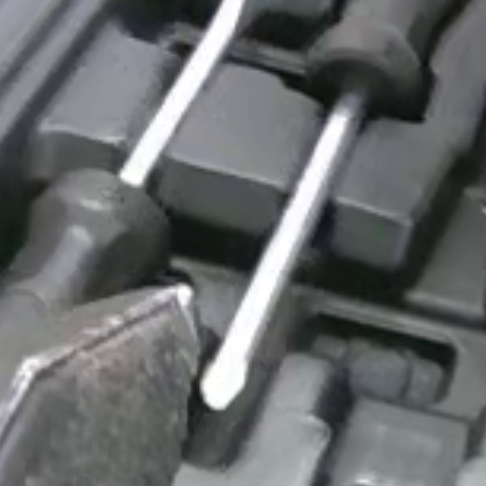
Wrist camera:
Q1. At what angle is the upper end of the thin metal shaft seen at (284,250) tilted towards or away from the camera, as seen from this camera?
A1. 40 degrees away from the camera

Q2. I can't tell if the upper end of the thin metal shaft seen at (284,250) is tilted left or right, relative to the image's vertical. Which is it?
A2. right

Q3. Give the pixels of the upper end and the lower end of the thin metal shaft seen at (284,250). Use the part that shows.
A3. (357,90) and (211,408)

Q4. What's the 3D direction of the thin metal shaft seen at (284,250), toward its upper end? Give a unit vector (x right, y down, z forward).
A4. [0.35, -0.71, 0.62]

